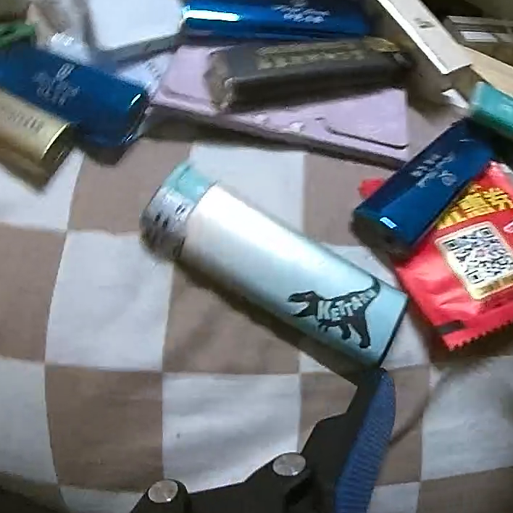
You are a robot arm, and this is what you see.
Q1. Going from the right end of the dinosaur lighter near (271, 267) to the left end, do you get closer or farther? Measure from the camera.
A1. Farther.

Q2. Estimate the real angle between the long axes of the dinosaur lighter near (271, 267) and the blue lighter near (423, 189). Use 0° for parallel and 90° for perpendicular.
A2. 80°.

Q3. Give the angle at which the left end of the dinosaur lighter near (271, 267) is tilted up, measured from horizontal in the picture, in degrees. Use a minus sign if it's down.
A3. 31

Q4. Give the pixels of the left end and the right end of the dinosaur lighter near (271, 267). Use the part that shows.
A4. (154, 191) and (394, 337)

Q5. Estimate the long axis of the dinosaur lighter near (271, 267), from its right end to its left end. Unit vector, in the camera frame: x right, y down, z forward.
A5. (-0.84, -0.50, 0.20)

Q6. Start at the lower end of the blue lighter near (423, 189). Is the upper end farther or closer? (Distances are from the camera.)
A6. Farther.

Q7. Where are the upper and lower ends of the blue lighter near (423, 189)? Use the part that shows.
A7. (477, 133) and (370, 247)

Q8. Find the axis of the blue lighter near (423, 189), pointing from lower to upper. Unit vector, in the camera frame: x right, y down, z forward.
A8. (0.68, -0.64, 0.35)

